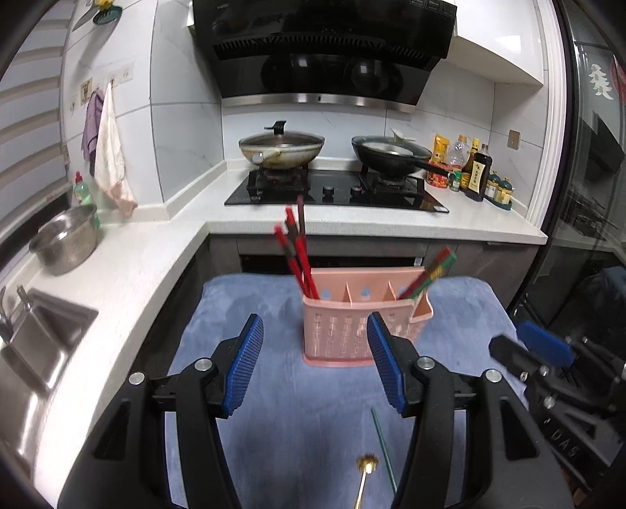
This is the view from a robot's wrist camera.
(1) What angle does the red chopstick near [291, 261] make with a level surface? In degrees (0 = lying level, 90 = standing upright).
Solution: 73°
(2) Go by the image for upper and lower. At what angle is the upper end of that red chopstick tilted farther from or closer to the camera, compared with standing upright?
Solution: closer by 5°
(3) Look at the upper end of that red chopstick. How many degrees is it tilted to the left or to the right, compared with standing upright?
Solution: left by 17°
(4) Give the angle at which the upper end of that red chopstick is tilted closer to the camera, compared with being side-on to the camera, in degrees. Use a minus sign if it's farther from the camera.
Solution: 41
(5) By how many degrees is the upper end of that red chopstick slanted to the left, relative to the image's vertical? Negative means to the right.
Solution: 24
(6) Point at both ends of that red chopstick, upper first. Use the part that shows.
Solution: [276, 225] and [308, 298]
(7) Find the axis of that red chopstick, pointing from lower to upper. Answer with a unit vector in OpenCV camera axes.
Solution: [-0.25, -0.73, -0.64]
